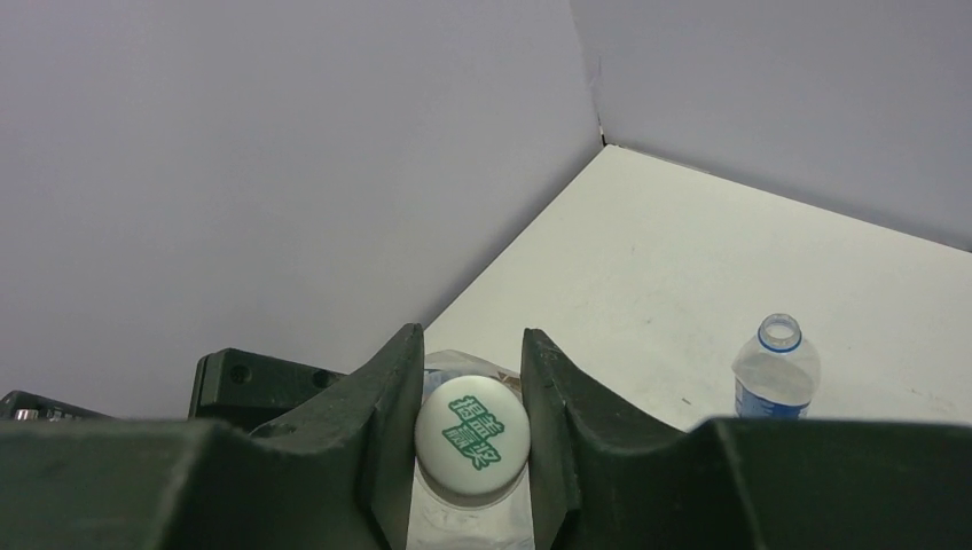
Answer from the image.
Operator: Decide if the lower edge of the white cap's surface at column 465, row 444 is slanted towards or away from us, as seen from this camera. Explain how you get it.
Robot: Normal (right, down, forward): (-0.03, -0.58, -0.81)
Result: towards
